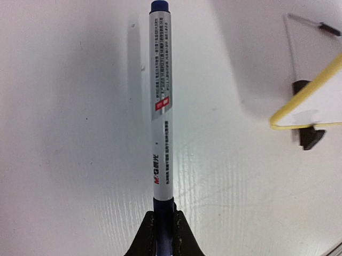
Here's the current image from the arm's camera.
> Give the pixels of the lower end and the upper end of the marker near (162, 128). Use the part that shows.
(166, 255) and (159, 0)
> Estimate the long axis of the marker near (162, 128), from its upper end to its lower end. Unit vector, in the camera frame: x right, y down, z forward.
(0.02, 0.99, 0.11)
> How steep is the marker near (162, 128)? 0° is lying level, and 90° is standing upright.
5 degrees.
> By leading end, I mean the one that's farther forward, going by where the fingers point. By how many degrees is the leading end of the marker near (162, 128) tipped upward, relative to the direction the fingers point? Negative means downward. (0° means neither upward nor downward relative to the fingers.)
70
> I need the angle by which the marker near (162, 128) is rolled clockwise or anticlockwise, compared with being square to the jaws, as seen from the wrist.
1 degree anticlockwise.
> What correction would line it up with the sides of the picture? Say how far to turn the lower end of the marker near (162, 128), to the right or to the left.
Turn it 2 degrees left.
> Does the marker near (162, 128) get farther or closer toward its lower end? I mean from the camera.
Farther.
